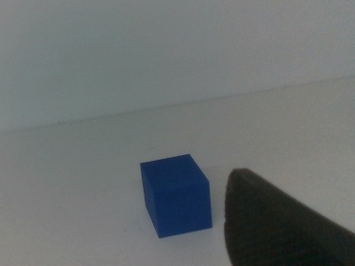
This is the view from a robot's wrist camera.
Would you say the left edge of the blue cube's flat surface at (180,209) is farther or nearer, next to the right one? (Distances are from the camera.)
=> Nearer.
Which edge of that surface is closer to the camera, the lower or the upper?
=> Upper.
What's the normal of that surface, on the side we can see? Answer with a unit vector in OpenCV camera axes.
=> (0.29, 0.48, -0.83)
